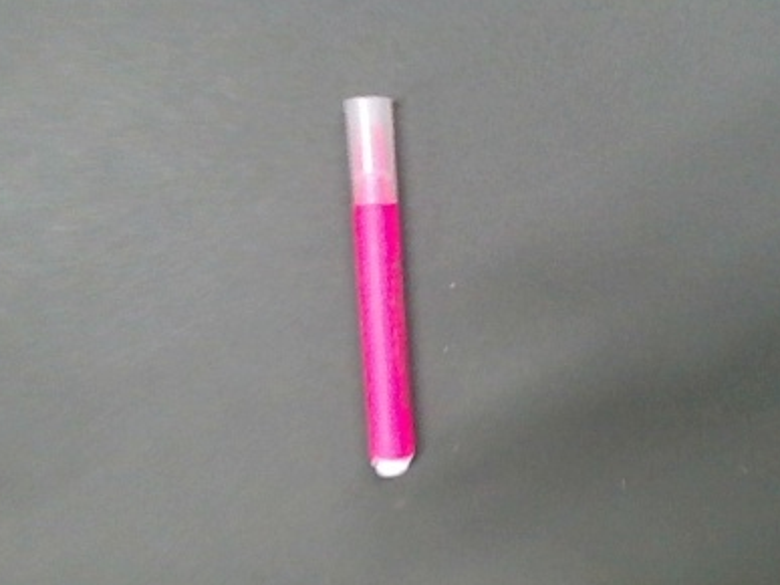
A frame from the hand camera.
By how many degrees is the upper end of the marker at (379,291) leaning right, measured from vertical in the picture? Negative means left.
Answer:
-4
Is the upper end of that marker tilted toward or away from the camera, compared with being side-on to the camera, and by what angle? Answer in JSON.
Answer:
{"direction": "toward", "degrees": 4}
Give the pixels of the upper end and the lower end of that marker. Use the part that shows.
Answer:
(366,97) and (392,477)
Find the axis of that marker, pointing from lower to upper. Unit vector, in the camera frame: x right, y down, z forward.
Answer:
(-0.06, -1.00, -0.07)
